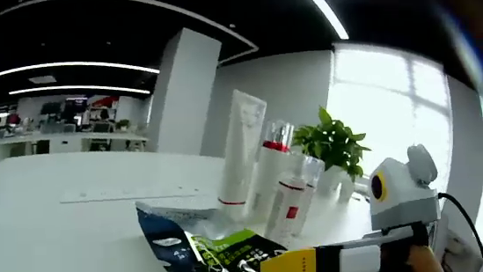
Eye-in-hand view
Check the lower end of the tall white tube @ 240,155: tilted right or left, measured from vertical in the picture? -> Left
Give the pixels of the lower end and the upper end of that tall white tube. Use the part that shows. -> 229,218 and 250,92
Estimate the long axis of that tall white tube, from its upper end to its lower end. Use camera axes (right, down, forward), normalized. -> [-0.16, 0.99, -0.06]
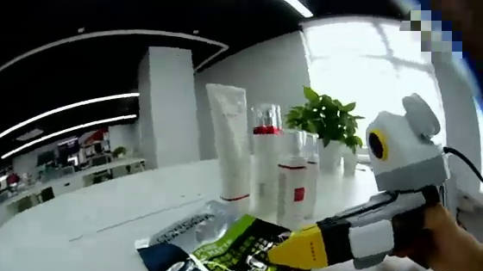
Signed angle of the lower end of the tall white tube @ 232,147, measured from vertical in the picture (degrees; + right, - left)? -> 6
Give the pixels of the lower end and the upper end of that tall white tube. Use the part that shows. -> 238,213 and 225,81
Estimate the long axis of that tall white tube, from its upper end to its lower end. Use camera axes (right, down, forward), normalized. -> [0.09, 1.00, -0.05]
